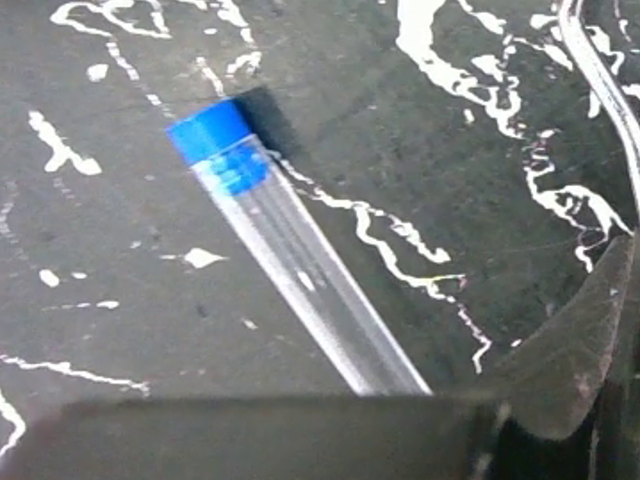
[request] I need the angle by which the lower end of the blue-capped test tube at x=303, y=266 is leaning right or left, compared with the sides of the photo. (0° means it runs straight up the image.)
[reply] 36° right
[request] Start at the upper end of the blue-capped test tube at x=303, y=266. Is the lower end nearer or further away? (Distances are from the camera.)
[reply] Further away
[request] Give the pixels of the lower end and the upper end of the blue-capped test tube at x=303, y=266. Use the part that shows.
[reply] x=407, y=409 and x=194, y=114
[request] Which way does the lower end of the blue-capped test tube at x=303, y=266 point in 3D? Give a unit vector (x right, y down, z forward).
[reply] [0.53, 0.81, 0.24]
